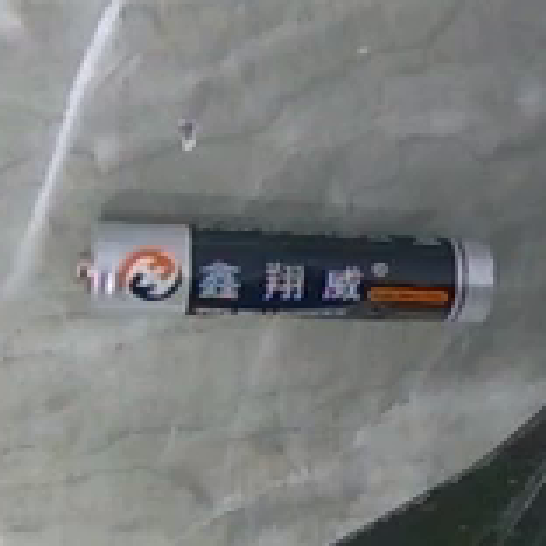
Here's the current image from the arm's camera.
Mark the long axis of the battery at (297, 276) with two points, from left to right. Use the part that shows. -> (82, 267) and (492, 284)
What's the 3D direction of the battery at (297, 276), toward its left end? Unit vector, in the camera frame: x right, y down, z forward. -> x=-0.98, y=-0.05, z=-0.17
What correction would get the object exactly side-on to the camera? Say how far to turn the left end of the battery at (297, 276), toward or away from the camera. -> Turn it 11 deg away from the camera
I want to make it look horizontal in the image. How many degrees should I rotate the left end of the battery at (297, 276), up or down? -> Turn it 2 deg down
